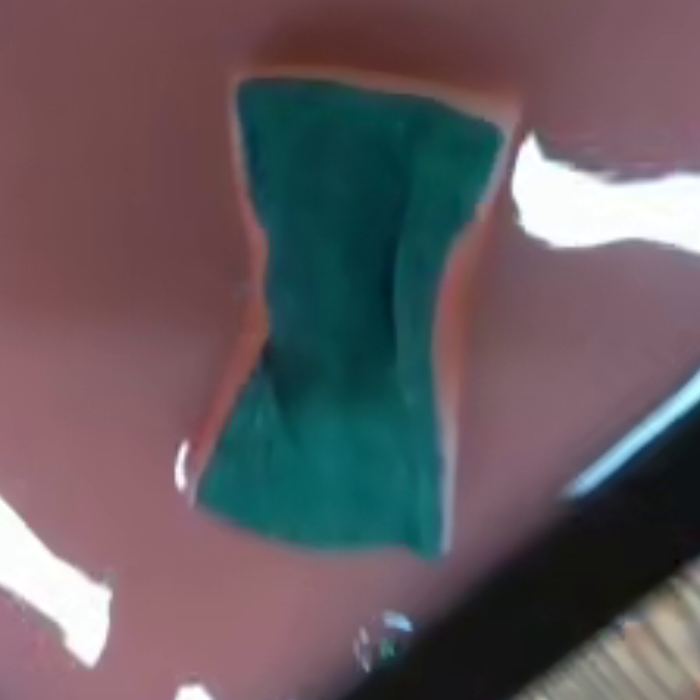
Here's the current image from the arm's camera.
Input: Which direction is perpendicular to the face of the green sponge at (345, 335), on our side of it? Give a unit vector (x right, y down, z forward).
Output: x=-0.08, y=0.39, z=-0.92
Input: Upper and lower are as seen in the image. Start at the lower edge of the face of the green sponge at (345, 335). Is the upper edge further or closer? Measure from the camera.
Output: closer
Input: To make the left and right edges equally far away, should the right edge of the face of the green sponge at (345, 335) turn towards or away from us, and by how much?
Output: turn it away from us by 5°
